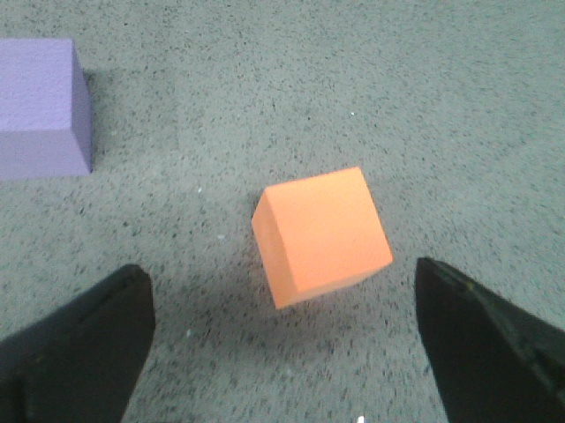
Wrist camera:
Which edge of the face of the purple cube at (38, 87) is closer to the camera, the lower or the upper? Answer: lower
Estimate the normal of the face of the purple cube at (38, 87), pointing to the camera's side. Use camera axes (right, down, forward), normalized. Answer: [0.19, -0.35, -0.92]
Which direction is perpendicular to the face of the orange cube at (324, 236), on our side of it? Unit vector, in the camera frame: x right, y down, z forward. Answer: [0.19, -0.33, -0.93]
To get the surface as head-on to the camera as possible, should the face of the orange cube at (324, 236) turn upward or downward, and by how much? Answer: turn it down by 17 degrees
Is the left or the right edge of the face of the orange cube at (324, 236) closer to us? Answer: left
